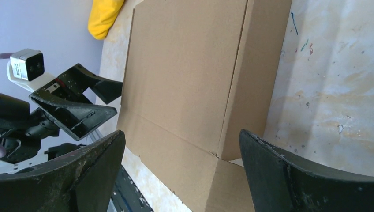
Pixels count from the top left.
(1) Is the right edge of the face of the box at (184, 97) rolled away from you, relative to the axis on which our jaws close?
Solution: No
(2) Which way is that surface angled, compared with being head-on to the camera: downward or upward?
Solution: Up
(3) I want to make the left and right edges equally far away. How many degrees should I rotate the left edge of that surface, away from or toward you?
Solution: Turn it 53 deg toward me
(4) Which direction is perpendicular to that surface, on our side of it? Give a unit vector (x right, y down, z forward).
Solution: [-0.78, -0.08, -0.62]
